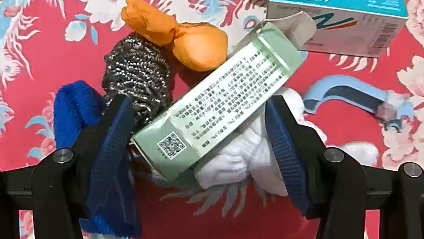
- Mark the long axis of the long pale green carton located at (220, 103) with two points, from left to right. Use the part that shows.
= (147, 162) and (290, 41)
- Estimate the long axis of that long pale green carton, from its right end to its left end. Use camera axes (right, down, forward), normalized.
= [-0.75, 0.64, -0.14]
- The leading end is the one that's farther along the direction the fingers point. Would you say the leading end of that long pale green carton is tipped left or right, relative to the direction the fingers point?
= right
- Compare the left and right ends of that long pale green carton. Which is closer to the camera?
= left
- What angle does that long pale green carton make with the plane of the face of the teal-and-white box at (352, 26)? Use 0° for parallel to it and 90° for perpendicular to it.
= 51 deg
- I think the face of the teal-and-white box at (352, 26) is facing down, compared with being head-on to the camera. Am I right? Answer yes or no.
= yes
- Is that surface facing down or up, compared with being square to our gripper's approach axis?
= down
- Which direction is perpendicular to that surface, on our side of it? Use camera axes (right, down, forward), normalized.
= [-0.18, 0.94, -0.28]
